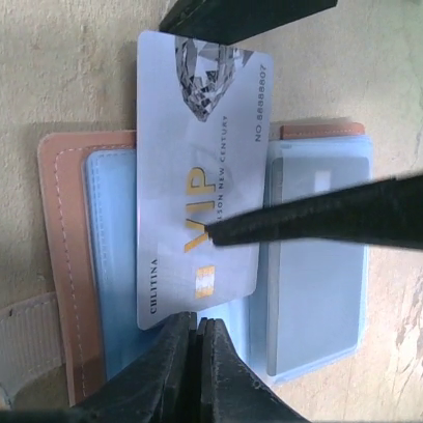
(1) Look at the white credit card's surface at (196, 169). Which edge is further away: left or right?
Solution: The right edge.
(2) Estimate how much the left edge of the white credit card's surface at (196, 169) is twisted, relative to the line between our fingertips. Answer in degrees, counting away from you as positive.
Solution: -40
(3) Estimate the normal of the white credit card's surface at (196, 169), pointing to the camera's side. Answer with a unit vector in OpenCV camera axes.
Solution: (0.63, 0.15, -0.76)
